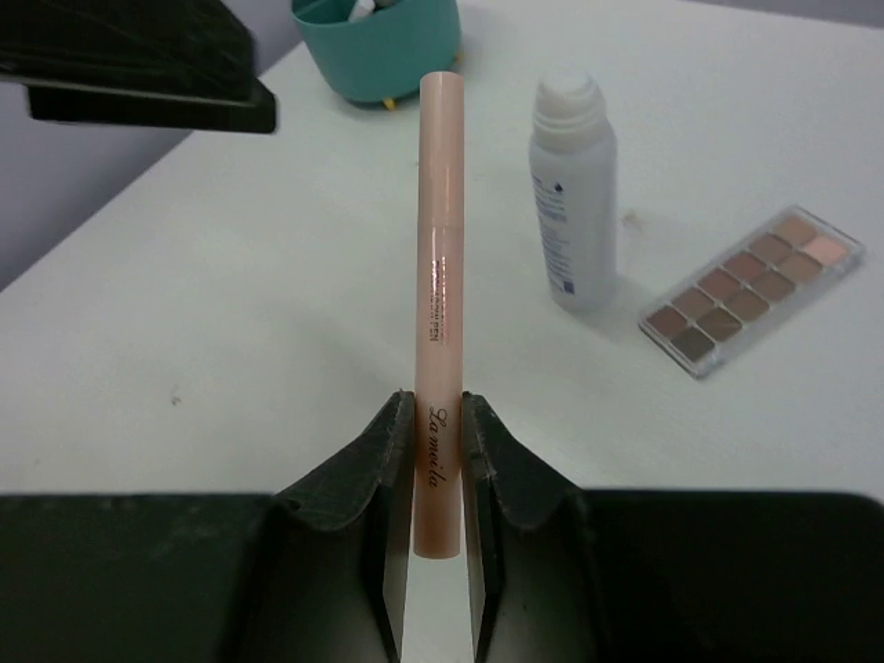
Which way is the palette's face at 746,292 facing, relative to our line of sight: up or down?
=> up
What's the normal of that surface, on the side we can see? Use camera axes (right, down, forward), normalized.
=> (-0.24, -0.52, -0.82)
